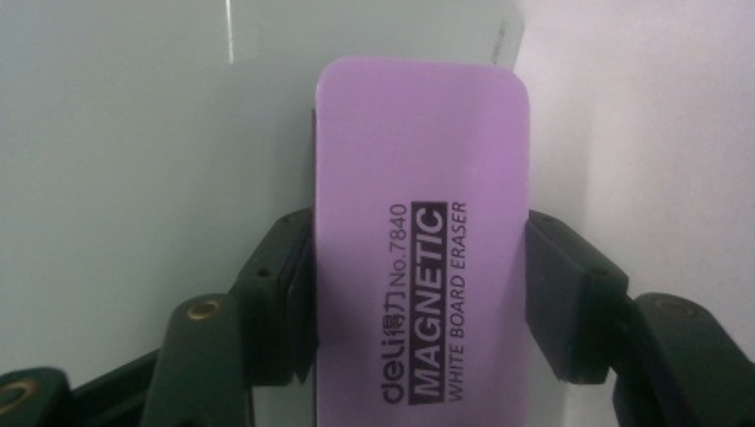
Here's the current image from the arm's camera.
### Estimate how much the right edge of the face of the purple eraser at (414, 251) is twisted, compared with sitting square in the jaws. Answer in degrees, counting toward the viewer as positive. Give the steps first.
Normal (right, down, forward): [0.12, -0.02, -0.99]
Line between the fingertips: [1.00, 0.00, 0.00]
Result: -7

